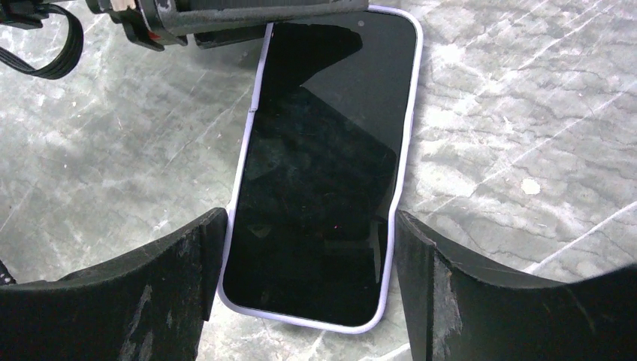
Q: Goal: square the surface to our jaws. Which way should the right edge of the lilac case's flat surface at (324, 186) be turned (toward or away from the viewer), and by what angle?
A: turn it away from the viewer by 7 degrees
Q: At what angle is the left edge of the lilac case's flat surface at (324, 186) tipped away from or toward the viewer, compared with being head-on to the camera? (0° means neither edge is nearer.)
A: away from the viewer by 8 degrees
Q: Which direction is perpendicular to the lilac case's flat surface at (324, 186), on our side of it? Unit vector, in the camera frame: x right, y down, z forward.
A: (-0.15, -0.15, -0.98)
